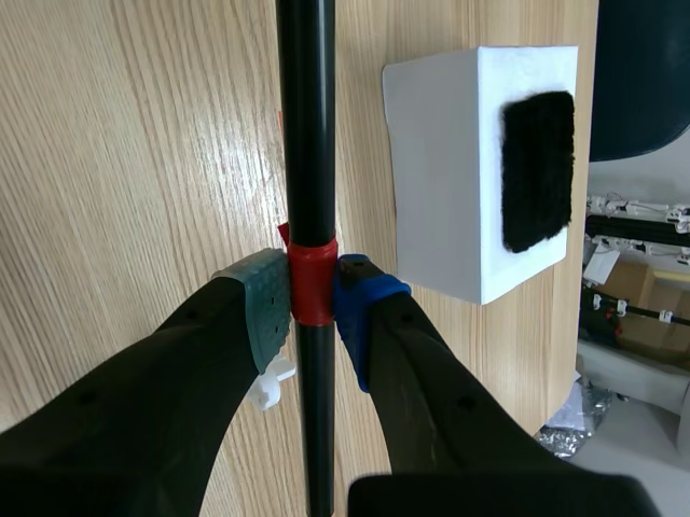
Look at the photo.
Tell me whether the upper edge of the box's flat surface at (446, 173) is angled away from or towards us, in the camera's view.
towards us

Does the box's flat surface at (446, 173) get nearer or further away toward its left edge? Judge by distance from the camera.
further away

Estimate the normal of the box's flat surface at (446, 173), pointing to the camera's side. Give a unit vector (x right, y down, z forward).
x=-0.79, y=0.28, z=-0.54

